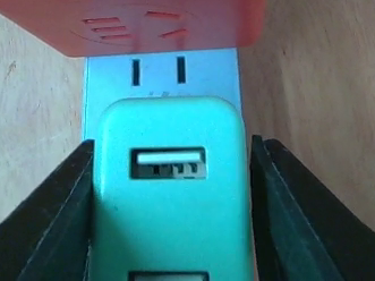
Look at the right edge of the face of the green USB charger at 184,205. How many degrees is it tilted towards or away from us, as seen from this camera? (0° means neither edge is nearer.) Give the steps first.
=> Normal (right, down, forward): [-0.10, 0.01, -0.99]
Result: Towards by 6 degrees.
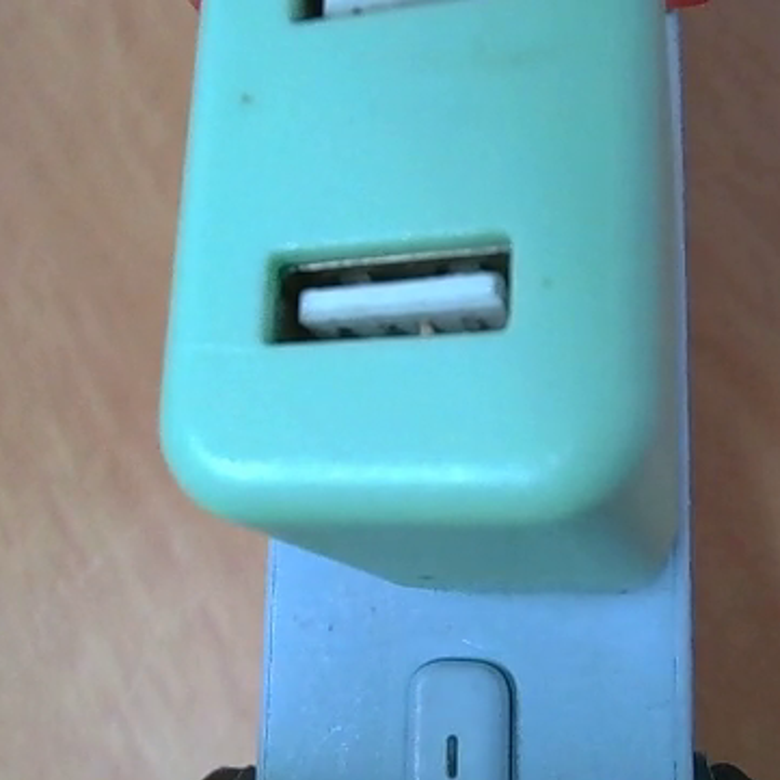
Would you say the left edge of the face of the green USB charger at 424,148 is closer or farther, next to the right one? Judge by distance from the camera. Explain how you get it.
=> Normal (right, down, forward): [-0.27, -0.31, -0.91]
Result: Farther.
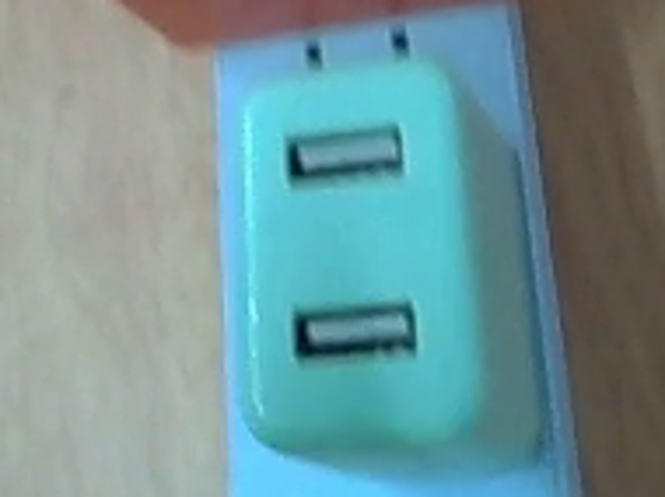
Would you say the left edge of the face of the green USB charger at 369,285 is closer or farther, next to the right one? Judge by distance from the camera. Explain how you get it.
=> Normal (right, down, forward): [-0.26, -0.17, -0.95]
Result: Farther.
